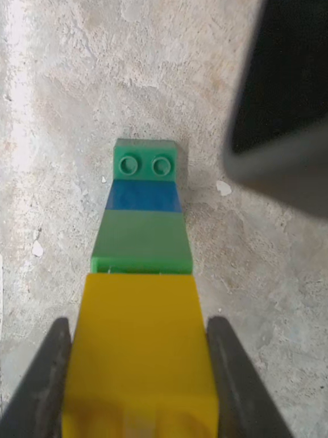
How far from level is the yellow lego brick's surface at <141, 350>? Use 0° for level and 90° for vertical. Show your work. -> Normal (right, down, forward): [0.02, -0.89, -0.45]
Up: [0.03, 0.40, -0.92]
Result: 87 degrees
